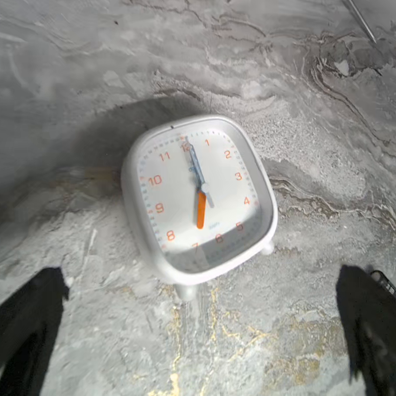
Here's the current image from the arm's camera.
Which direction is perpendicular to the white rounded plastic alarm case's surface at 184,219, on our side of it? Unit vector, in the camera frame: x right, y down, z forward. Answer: x=0.33, y=-0.17, z=-0.93
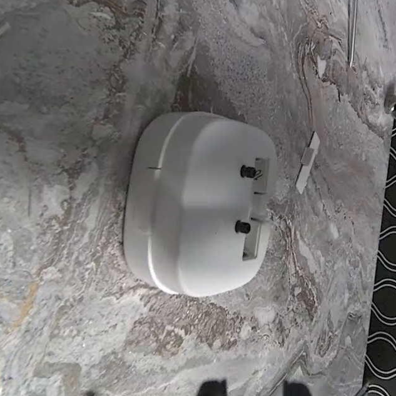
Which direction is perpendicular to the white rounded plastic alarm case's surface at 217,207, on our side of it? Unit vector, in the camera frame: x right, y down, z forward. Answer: x=0.77, y=0.11, z=-0.63
